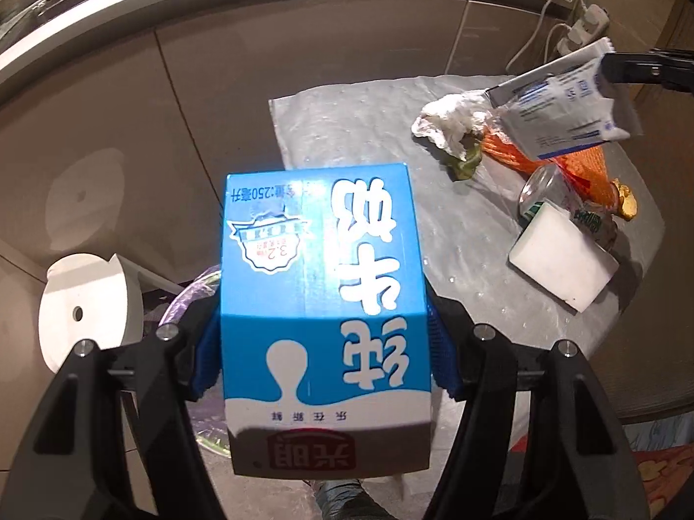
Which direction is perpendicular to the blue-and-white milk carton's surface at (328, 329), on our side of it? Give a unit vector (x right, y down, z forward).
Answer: (0.04, -0.21, -0.98)
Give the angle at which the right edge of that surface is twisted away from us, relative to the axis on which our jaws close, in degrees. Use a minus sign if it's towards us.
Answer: -3
